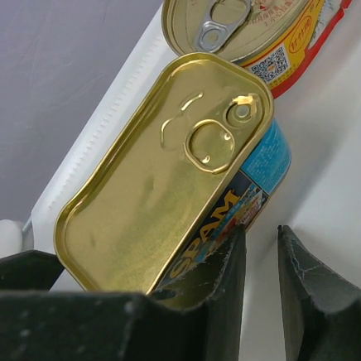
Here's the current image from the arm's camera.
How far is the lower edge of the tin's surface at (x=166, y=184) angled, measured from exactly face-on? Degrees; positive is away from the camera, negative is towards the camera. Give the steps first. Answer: Normal (right, down, forward): x=-0.50, y=-0.27, z=-0.83
Result: -18
